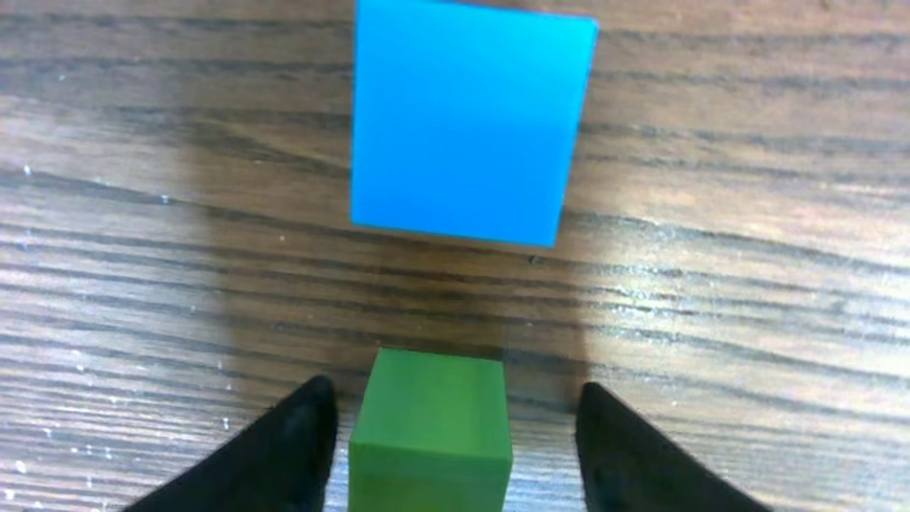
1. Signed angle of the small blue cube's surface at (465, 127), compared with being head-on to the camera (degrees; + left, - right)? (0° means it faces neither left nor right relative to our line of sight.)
1
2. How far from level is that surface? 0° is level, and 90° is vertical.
4 deg
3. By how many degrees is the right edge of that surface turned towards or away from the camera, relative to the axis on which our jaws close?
towards by 1 deg
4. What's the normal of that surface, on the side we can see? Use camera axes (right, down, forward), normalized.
(-0.03, 0.30, -0.95)
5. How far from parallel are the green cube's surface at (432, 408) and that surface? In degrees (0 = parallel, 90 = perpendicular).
87 deg
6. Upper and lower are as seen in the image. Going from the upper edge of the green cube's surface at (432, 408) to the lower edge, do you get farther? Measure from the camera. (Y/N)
N
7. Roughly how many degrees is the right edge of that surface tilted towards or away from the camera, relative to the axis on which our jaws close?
away by 6 deg
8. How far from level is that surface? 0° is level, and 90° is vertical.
90 deg
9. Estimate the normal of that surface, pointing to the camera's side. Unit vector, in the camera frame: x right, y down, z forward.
(0.13, -0.93, -0.35)
